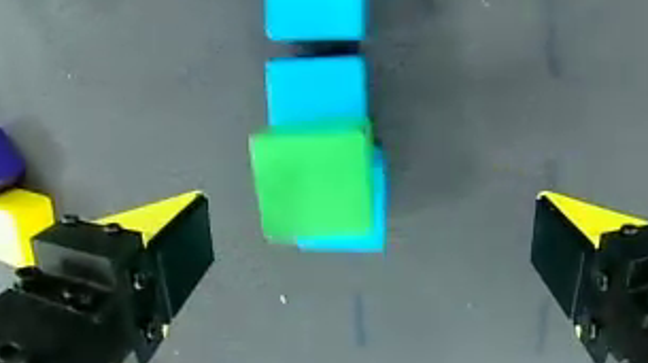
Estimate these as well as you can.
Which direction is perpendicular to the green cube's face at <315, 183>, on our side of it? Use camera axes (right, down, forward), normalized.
[-0.14, 0.32, -0.94]

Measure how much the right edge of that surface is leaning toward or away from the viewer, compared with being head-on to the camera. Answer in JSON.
{"direction": "toward", "degrees": 9}

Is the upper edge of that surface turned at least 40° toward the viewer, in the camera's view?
No

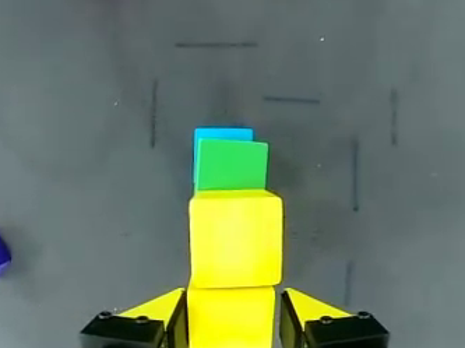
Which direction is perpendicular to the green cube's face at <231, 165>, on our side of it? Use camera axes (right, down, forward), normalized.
[0.06, 0.04, -1.00]

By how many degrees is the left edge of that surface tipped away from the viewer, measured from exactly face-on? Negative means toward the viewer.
-3

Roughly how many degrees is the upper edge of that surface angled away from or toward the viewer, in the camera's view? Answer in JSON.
{"direction": "toward", "degrees": 1}

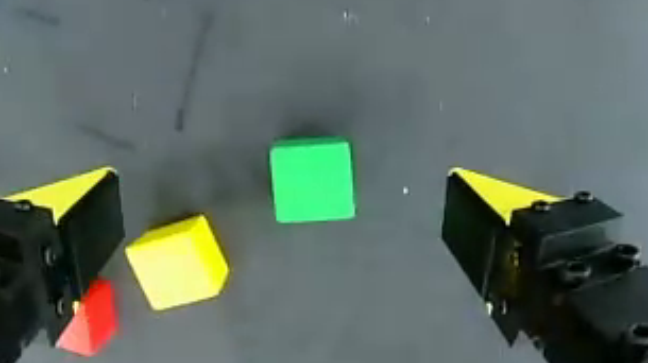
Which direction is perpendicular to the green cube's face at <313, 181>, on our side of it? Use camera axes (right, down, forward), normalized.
[0.05, 0.21, -0.98]

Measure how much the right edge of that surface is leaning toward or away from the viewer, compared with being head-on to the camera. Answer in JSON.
{"direction": "away", "degrees": 1}

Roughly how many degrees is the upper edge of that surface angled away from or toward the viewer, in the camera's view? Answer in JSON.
{"direction": "toward", "degrees": 12}

